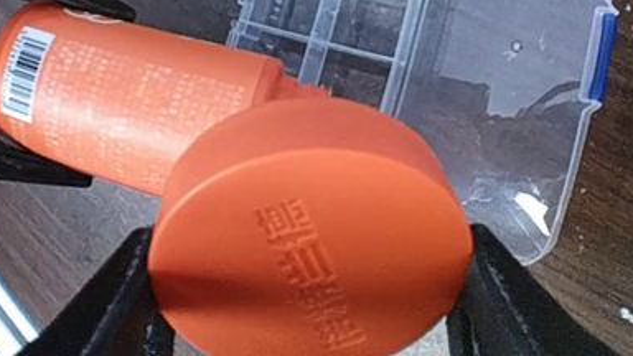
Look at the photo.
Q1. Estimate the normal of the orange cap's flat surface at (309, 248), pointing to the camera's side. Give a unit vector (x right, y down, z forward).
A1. [0.08, 0.55, -0.83]

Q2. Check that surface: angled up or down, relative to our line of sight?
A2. down

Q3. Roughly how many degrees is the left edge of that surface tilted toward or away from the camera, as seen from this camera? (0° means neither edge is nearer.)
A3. 5 degrees toward the camera

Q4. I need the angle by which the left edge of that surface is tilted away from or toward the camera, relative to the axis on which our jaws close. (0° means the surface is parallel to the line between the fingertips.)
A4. 4 degrees toward the camera

